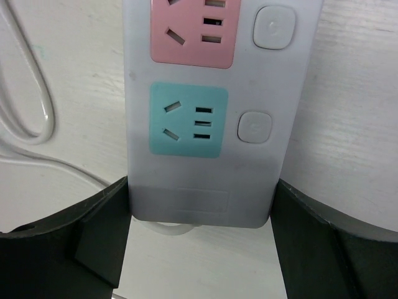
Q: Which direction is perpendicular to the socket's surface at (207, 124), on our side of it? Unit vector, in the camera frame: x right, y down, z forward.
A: x=-0.05, y=0.37, z=-0.93
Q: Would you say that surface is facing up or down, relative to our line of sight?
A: Down.
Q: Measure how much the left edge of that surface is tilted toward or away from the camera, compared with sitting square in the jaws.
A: 2 degrees away.
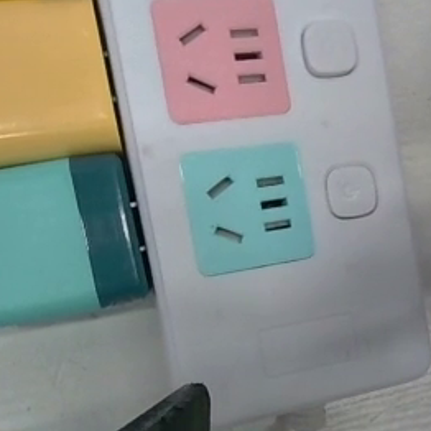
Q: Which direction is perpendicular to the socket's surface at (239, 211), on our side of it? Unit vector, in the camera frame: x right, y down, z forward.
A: x=0.12, y=-0.07, z=-0.99
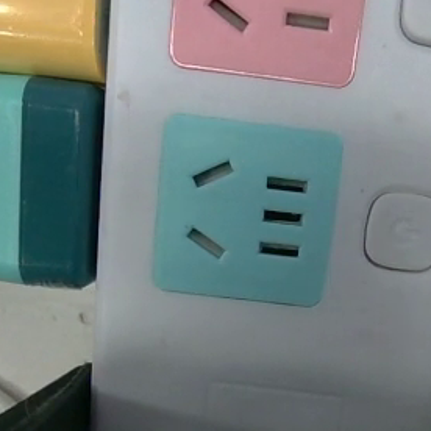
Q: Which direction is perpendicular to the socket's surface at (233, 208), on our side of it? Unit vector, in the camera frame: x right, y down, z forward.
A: x=-0.13, y=0.13, z=-0.98
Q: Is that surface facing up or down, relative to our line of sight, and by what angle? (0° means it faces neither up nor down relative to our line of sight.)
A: 7 degrees down.
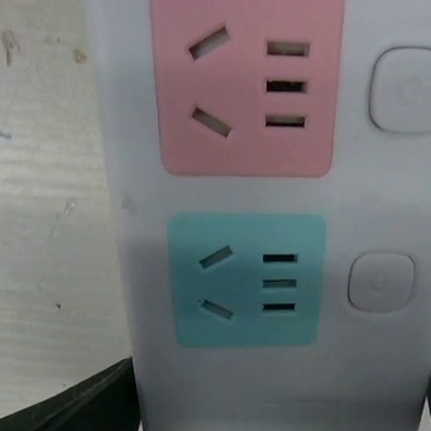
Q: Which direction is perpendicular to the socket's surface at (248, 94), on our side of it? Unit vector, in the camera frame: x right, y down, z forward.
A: x=-0.09, y=0.33, z=-0.94
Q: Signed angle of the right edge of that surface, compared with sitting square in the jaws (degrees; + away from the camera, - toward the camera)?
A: 3
